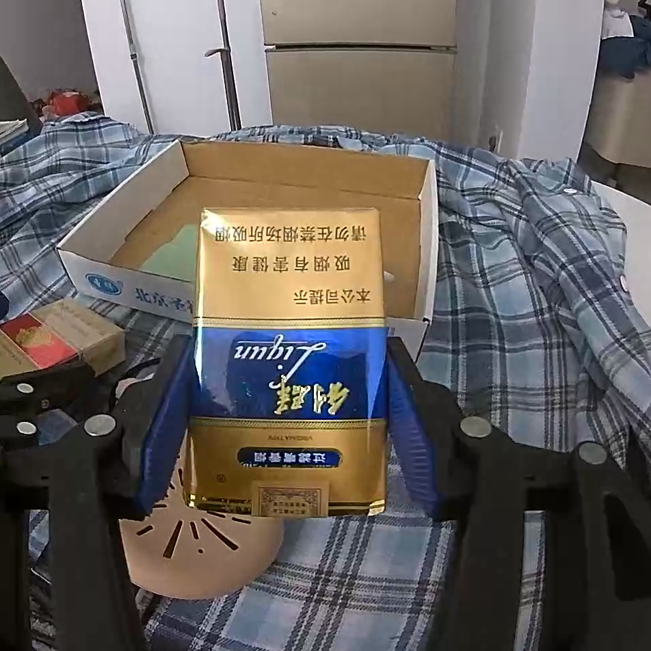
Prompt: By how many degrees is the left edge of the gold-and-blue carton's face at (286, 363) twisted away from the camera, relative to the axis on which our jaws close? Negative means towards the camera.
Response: 3

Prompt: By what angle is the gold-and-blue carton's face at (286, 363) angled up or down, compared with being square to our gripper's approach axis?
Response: Up by 32°.

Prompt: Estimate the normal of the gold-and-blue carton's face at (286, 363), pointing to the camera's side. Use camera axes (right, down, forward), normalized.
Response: (0.05, -0.09, -0.99)

